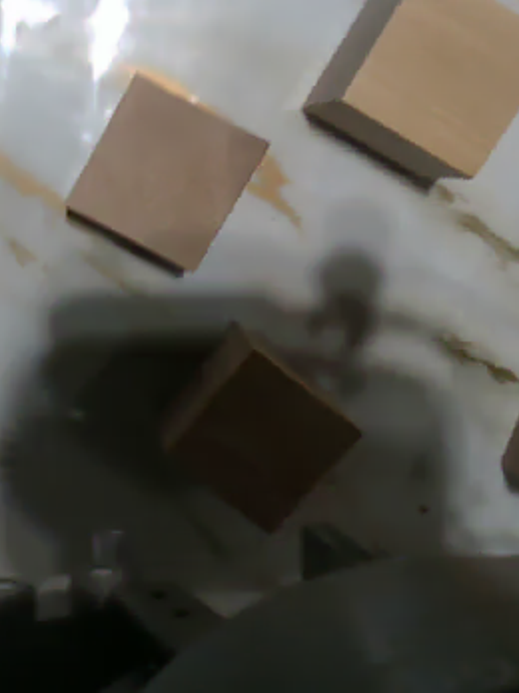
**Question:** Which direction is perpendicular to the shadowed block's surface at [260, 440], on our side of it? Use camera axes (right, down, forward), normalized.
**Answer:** x=0.18, y=0.20, z=-0.96

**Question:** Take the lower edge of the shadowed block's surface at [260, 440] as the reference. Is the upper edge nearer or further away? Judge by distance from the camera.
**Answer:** Nearer

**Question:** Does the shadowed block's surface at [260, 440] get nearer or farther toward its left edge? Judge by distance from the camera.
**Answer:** Nearer

